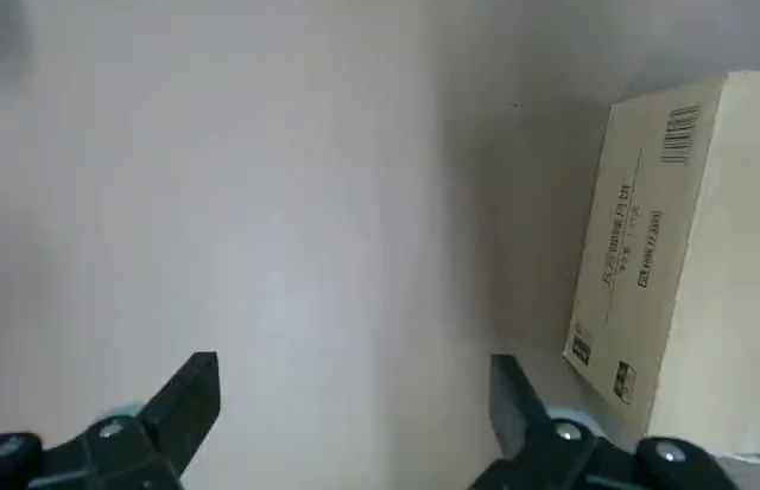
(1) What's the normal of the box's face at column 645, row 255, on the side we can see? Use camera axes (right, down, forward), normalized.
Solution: [-0.98, -0.17, 0.00]
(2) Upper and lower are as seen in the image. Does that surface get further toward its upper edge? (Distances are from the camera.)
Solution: yes
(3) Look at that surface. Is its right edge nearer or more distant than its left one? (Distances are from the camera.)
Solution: nearer
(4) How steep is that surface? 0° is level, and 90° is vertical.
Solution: 89 degrees
